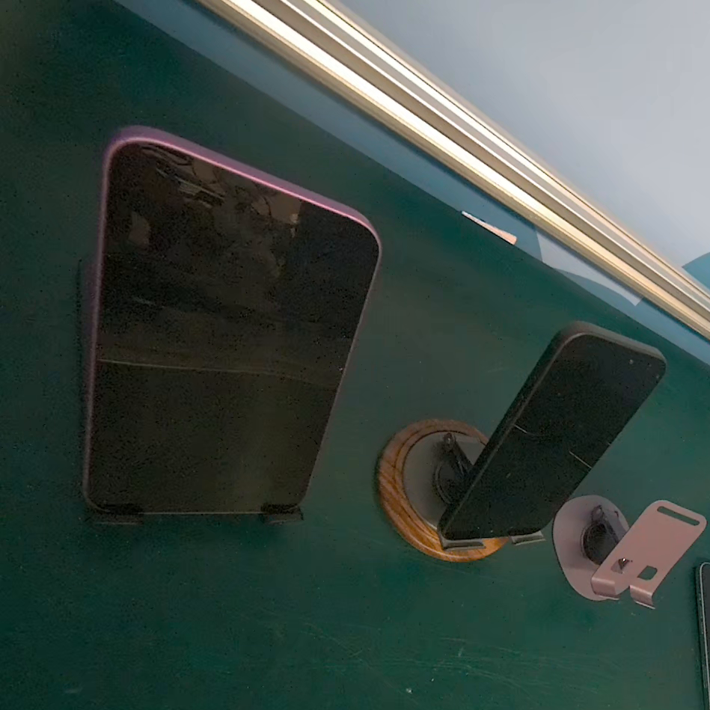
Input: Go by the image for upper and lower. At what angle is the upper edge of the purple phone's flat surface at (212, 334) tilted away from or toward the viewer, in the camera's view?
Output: 34° toward the viewer
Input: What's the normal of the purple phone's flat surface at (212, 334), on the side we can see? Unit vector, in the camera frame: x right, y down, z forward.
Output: (0.14, 0.56, -0.81)
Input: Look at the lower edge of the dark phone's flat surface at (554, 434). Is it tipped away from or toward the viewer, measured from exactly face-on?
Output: Away from the viewer
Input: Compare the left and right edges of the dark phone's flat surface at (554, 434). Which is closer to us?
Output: The left edge
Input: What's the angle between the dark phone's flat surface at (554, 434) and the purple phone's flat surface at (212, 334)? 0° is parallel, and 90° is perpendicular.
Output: 6°
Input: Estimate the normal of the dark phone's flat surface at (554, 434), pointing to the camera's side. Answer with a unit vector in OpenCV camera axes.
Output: (0.15, 0.65, -0.75)
